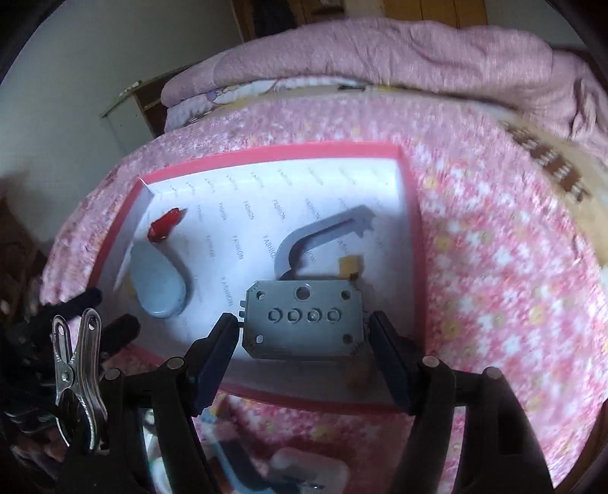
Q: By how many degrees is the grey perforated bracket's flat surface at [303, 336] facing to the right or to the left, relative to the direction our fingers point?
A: Left by 5 degrees
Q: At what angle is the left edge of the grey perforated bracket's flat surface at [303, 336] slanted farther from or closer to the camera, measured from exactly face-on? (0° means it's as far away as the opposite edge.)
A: Farther by 4 degrees
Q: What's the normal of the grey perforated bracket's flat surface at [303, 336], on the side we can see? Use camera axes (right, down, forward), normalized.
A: (-0.07, -0.48, -0.87)
